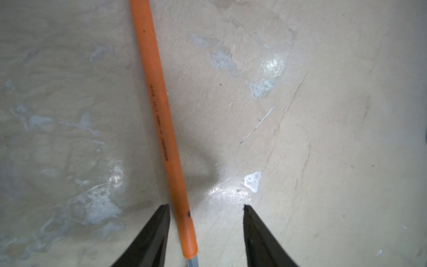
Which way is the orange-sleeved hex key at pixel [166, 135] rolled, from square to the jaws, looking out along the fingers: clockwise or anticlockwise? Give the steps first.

Ends: upper [138, 0]; lower [193, 265]
Axis, lower to upper (right, down, forward): [-0.15, -0.96, -0.22]
Fingers: [-0.06, -0.47, 0.88]
Result: Anticlockwise

